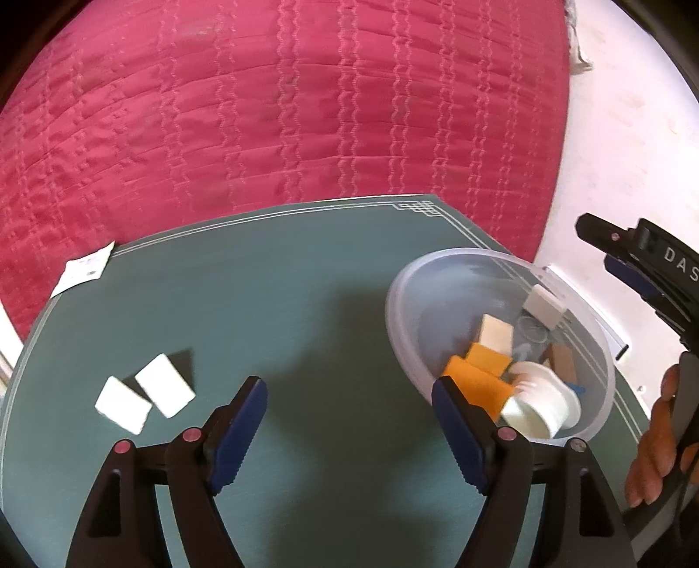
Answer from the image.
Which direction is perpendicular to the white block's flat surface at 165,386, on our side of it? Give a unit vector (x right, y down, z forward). (0.57, -0.27, -0.78)
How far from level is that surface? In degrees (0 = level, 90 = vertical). 46°
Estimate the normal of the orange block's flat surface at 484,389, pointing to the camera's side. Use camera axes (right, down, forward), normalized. (-0.73, -0.51, -0.45)
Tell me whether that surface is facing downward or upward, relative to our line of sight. up
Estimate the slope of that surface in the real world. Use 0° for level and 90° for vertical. 48°
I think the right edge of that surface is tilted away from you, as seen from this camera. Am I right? no
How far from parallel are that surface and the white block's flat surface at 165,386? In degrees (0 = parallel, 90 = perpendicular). 86°
